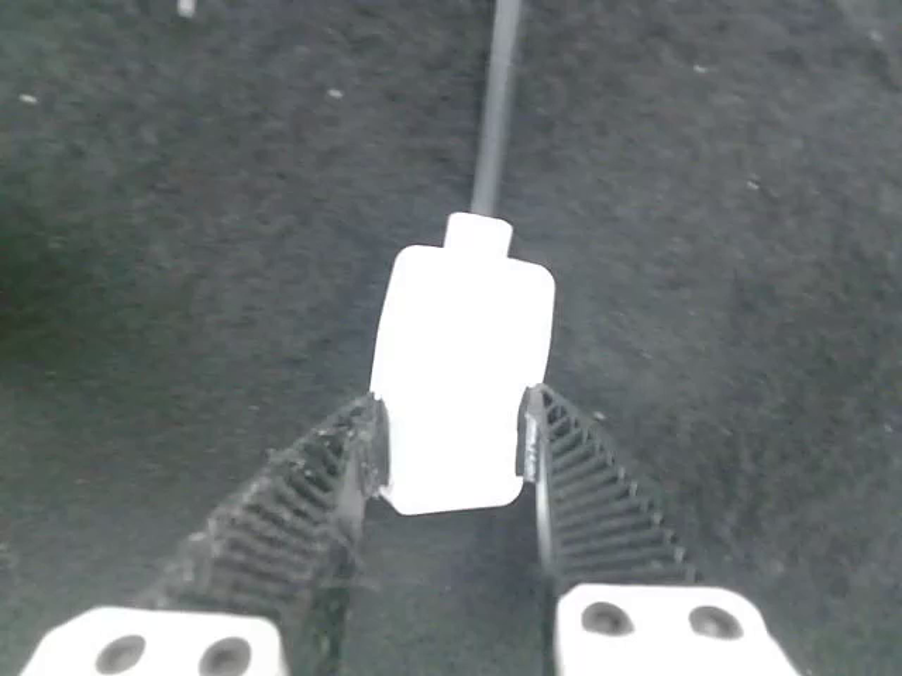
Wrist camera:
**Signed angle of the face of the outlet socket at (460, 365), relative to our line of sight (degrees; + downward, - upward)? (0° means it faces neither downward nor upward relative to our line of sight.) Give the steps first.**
Normal (right, down, forward): x=0.10, y=0.10, z=-0.99
Result: 8

